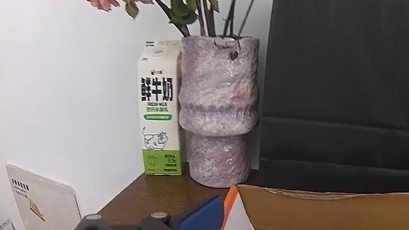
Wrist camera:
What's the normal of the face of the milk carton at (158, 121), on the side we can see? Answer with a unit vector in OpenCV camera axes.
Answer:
[-0.12, 0.23, -0.96]
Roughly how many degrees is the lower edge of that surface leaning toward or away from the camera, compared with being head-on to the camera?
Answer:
15° away from the camera
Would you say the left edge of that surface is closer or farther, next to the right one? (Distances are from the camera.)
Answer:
Farther
